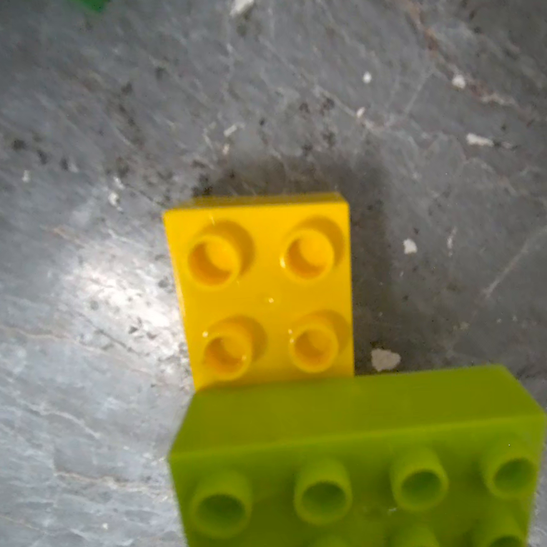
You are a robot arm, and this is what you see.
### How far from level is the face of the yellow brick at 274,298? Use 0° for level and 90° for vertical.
5°.

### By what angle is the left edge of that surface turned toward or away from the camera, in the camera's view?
0°.

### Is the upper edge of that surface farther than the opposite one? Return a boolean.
False

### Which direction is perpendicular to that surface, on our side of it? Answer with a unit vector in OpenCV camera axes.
[0.00, 0.27, -0.96]

